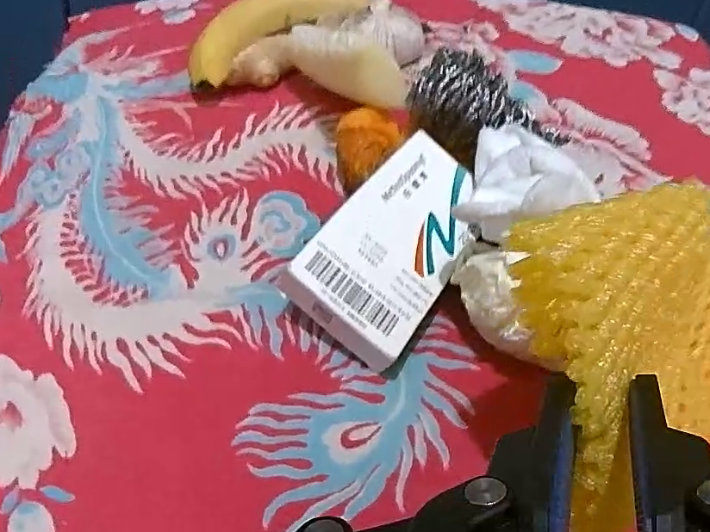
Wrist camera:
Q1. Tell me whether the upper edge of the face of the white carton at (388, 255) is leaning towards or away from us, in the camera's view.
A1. away

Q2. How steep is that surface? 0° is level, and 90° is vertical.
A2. 25°

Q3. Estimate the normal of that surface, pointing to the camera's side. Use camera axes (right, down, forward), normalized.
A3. [0.30, -0.37, -0.88]

